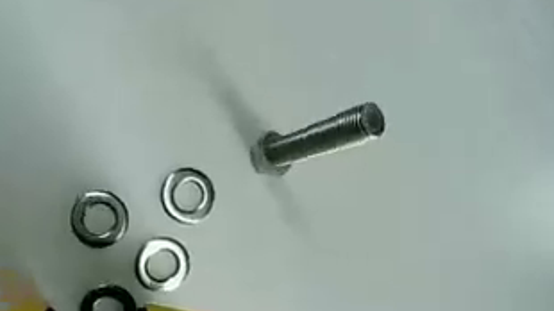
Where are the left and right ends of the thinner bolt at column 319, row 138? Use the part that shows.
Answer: column 253, row 159 and column 383, row 116
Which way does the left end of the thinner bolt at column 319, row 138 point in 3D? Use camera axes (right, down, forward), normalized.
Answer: [-0.47, 0.13, 0.87]
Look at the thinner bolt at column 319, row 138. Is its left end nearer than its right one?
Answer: Nope
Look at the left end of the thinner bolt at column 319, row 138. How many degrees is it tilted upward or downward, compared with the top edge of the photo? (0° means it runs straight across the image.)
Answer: Downward by 18 degrees
